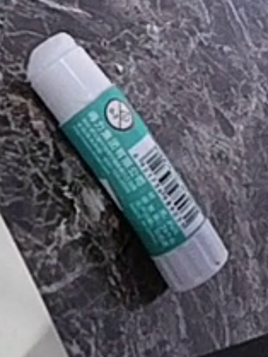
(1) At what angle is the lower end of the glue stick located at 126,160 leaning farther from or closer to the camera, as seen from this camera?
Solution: 5° farther from the camera
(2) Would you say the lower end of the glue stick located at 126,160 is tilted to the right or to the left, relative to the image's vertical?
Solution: To the right
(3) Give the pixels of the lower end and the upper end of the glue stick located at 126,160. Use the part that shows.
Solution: 202,282 and 39,44
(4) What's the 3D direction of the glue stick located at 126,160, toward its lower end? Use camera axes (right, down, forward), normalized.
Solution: (0.56, 0.82, 0.11)
